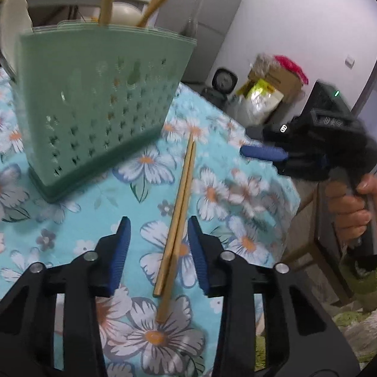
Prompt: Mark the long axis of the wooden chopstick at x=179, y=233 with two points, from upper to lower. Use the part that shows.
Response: x=194, y=141 and x=160, y=323

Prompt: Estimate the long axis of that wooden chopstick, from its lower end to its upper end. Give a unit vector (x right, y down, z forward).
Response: (0.11, -0.72, 0.68)

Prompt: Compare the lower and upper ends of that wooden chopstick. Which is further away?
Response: the upper end

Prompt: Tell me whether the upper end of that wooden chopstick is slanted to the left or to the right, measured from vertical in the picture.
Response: to the right

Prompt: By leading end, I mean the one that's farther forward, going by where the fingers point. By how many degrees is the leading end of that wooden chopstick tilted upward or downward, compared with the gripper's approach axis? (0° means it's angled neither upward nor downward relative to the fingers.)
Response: upward by 29°

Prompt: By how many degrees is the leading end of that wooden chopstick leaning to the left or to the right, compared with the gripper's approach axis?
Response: to the right by 15°

